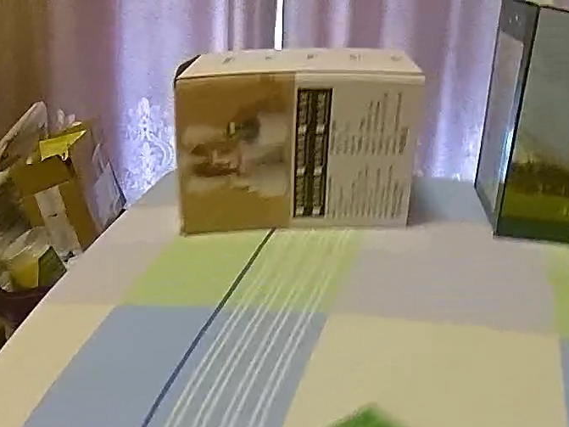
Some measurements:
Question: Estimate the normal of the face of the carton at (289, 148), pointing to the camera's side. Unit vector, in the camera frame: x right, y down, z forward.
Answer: (-0.01, 0.37, -0.93)

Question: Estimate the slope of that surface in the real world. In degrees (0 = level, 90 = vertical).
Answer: 89 degrees

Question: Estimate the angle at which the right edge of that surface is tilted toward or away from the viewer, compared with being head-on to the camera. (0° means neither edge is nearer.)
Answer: 1 degree toward

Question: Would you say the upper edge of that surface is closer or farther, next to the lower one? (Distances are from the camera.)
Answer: closer

